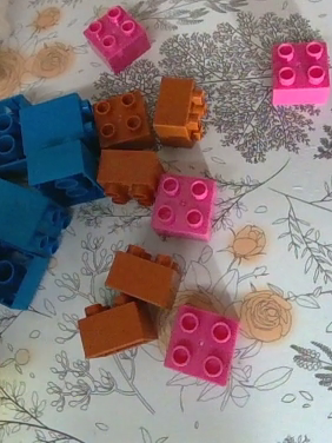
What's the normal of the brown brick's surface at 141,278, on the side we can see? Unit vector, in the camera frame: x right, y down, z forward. x=-0.18, y=-0.24, z=-0.95
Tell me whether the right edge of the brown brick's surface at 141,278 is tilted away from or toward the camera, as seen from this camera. Toward the camera.
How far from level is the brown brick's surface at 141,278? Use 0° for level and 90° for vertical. 1°.
